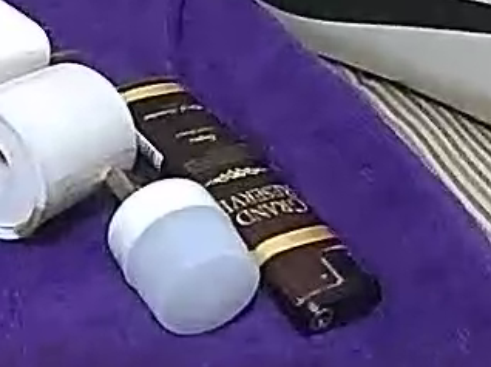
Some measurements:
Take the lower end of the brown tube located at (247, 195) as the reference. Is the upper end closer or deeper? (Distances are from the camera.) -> deeper
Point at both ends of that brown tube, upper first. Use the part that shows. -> (131, 76) and (355, 322)
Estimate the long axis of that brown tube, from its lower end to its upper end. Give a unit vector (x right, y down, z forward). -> (-0.56, -0.61, 0.57)
